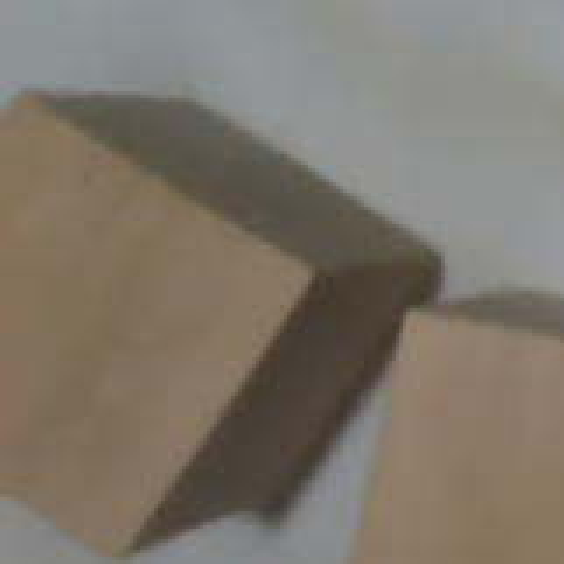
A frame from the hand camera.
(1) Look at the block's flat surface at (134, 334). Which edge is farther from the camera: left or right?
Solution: left
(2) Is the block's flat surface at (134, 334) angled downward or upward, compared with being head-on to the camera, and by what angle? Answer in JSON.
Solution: {"direction": "down", "degrees": 5}
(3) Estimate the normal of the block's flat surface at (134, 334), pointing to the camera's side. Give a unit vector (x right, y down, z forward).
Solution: [-0.40, 0.05, -0.92]
